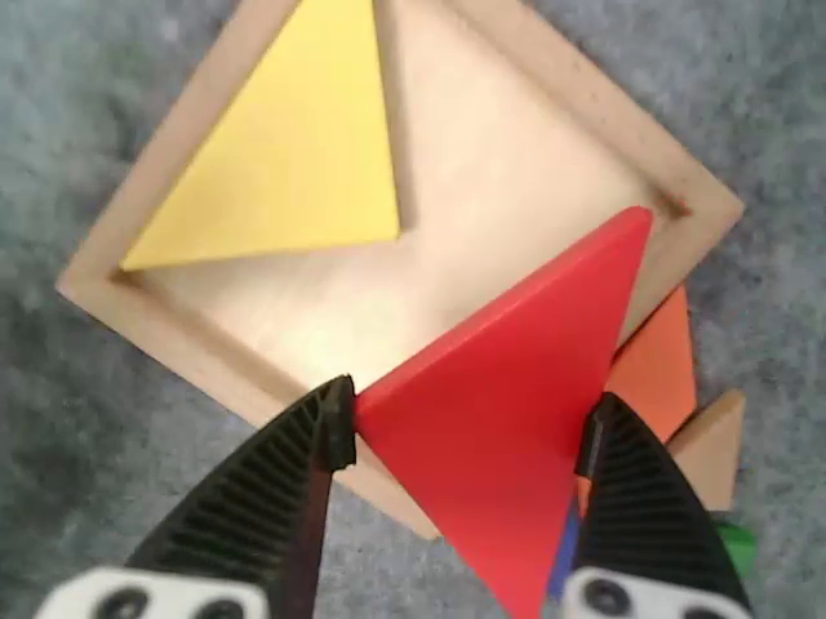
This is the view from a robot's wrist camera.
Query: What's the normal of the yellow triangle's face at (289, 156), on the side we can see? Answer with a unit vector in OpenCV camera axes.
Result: x=-0.02, y=0.25, z=-0.97
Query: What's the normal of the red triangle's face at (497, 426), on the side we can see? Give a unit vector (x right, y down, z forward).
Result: x=0.23, y=0.41, z=-0.89
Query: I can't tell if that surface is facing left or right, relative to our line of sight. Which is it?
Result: Right.
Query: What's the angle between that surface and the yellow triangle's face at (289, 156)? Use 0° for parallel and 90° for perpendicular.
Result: 17°.
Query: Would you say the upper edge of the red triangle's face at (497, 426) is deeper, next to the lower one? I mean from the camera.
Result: Nope.
